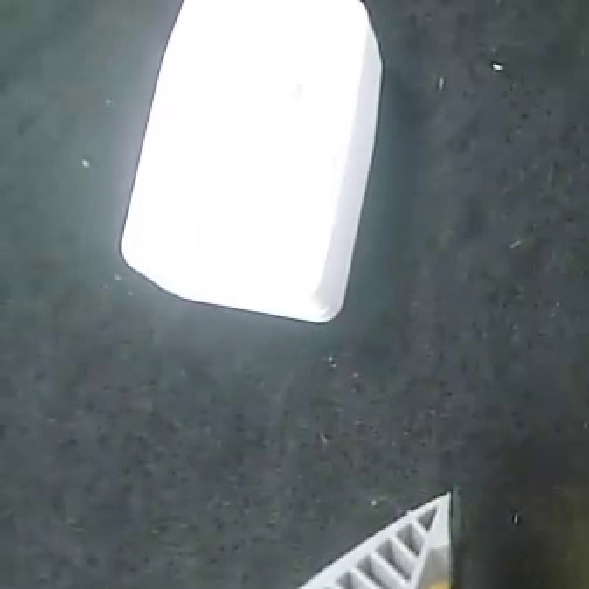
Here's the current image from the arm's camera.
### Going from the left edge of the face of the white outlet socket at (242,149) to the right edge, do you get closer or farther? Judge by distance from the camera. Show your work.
Normal (right, down, forward): x=-0.22, y=-0.22, z=-0.95
Result: closer

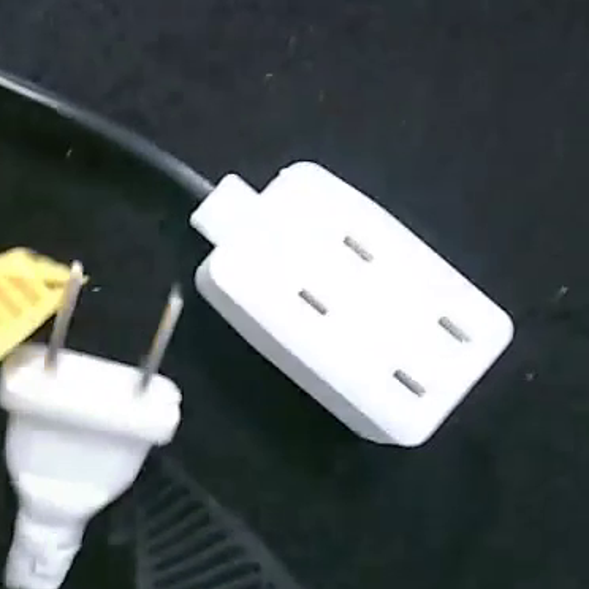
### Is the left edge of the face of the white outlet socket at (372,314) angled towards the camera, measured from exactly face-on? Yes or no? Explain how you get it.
Normal (right, down, forward): x=0.28, y=-0.10, z=-0.95
Result: yes

